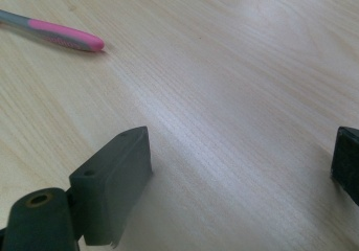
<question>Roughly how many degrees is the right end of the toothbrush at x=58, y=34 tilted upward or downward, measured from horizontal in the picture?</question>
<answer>17 deg down</answer>
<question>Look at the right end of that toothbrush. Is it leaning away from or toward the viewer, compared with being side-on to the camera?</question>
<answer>toward</answer>
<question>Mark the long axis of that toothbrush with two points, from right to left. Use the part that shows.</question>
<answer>x=103, y=47 and x=0, y=16</answer>
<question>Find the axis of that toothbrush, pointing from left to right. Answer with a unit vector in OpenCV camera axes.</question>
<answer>x=0.89, y=0.32, z=-0.34</answer>
